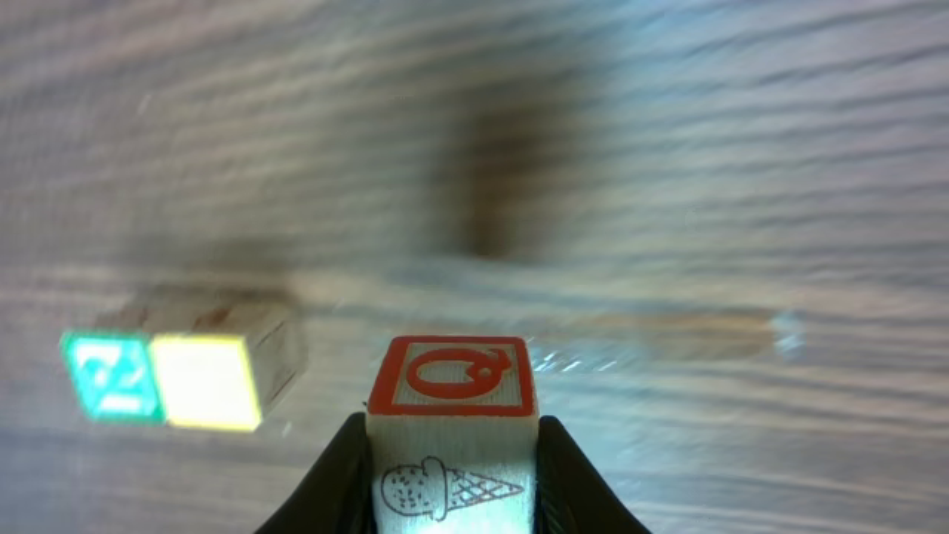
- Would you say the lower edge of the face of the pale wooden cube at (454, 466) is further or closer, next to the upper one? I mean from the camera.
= further
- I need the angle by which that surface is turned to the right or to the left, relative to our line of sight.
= left by 2 degrees
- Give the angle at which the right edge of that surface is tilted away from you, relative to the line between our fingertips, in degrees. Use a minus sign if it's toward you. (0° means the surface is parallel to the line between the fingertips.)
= 0
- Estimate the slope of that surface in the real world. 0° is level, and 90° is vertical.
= 14 degrees
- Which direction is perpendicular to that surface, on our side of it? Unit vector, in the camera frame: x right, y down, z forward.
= (0.00, 0.15, -0.99)
